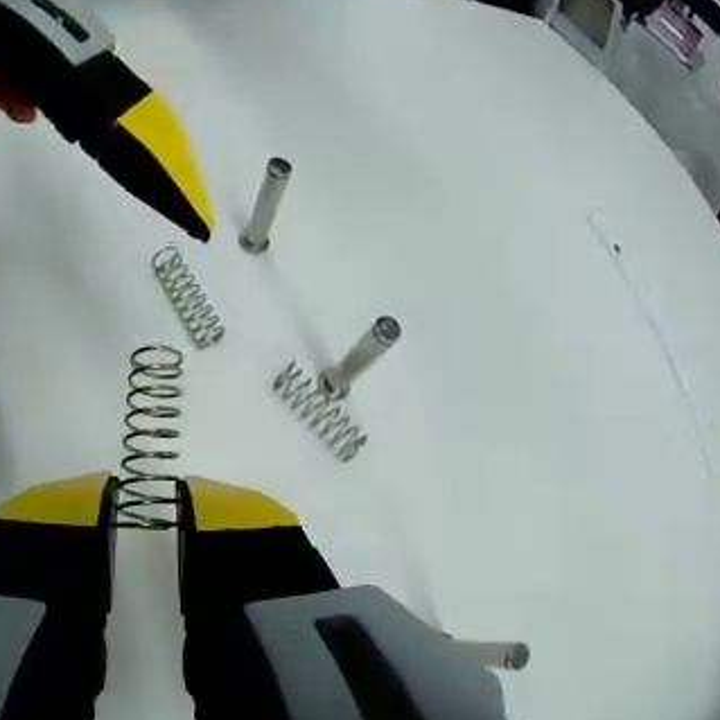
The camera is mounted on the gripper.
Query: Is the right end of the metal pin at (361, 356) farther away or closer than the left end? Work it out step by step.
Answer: Ends: right (395, 321); left (325, 391)
Axis, left to right (right, down, forward): [0.42, -0.40, -0.81]
Result: closer
